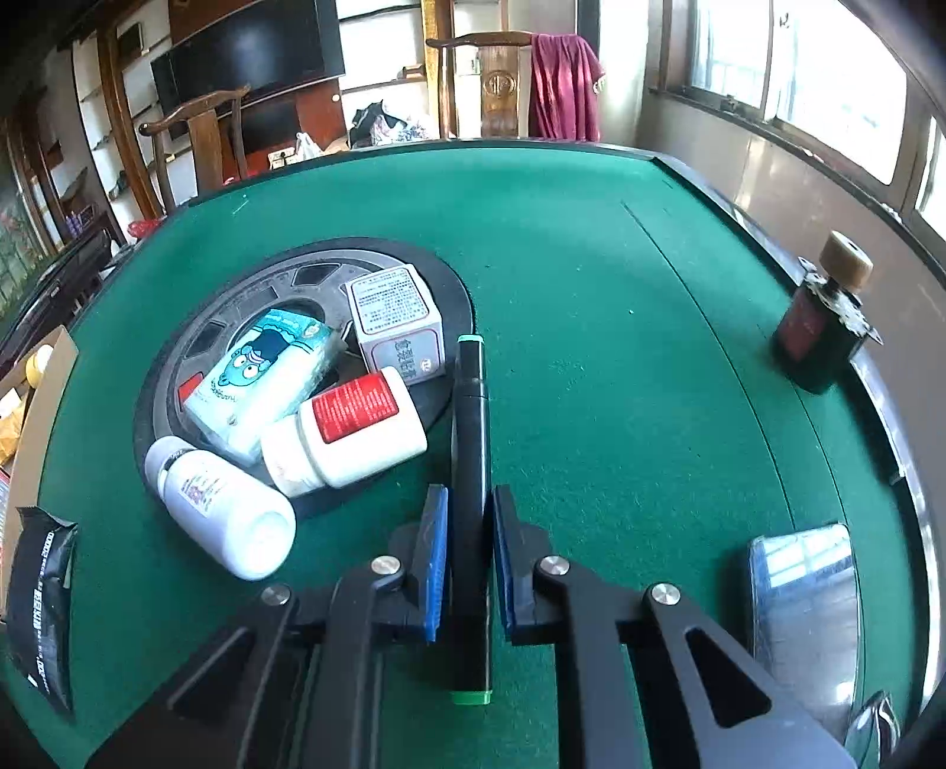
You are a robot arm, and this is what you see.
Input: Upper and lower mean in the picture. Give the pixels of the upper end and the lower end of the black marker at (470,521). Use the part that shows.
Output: (470,335) and (471,704)
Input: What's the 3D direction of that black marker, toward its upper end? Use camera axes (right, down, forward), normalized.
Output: [-0.01, -0.78, 0.62]
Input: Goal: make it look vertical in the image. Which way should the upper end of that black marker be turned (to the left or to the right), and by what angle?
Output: 0°
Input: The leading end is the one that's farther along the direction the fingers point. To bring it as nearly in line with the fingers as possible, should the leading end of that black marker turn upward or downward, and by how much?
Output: turn it 39° down
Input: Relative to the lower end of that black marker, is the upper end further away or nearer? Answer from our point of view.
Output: further away
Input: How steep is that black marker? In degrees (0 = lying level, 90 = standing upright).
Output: 0°
